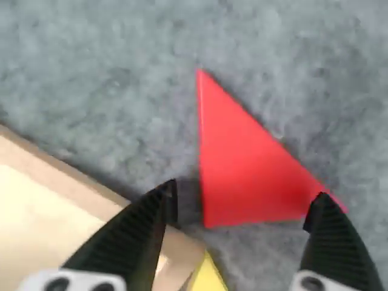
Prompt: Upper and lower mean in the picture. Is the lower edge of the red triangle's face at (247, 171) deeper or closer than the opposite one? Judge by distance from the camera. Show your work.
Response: Normal (right, down, forward): (0.11, 0.24, -0.97)
Result: deeper

